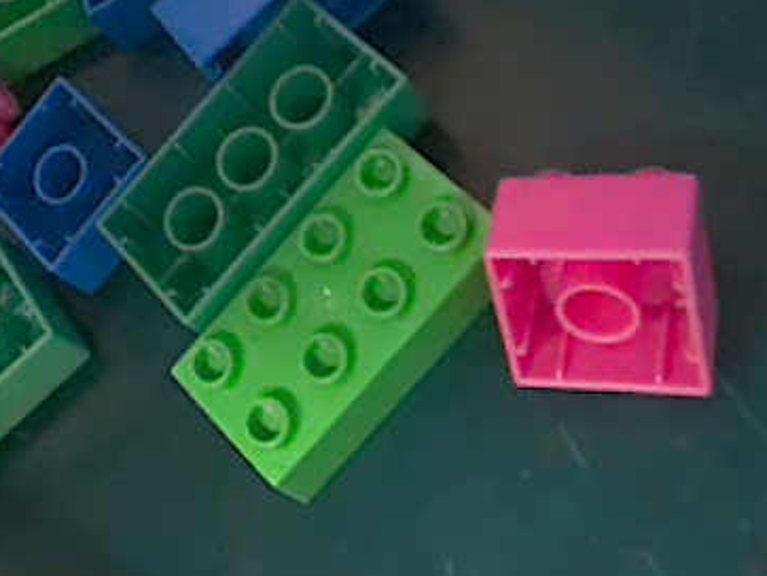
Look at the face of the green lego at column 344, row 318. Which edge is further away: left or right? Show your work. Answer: Normal (right, down, forward): x=-0.26, y=-0.25, z=-0.93
Result: The left edge.
